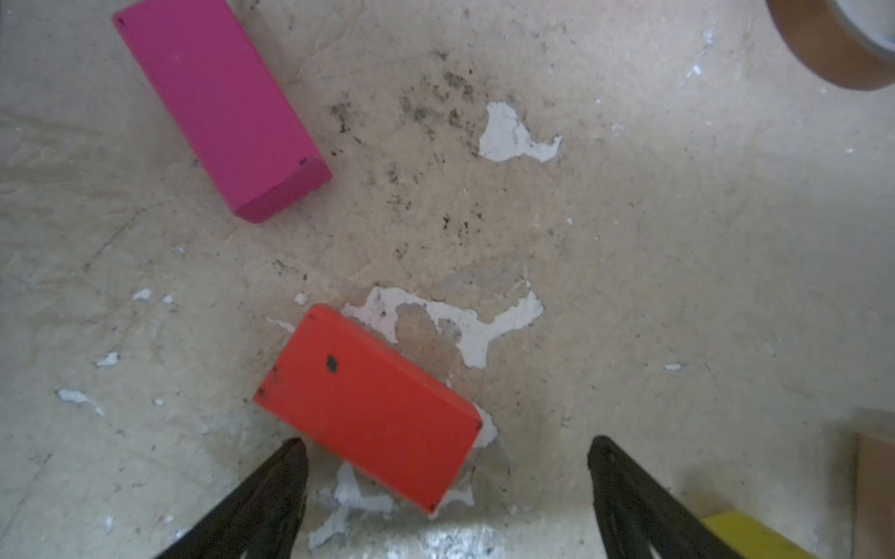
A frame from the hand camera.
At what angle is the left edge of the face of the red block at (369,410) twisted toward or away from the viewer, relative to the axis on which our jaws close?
7 deg toward
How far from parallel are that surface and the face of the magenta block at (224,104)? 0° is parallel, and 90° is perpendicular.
4 deg
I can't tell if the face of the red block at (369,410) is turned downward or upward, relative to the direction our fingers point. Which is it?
Up
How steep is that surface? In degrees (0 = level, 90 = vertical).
0 deg
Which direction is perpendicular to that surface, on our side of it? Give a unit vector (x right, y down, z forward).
x=0.14, y=-0.05, z=-0.99
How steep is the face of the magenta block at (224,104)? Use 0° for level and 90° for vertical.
5 deg
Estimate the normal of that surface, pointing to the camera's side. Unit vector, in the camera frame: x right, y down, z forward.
x=0.09, y=0.01, z=-1.00
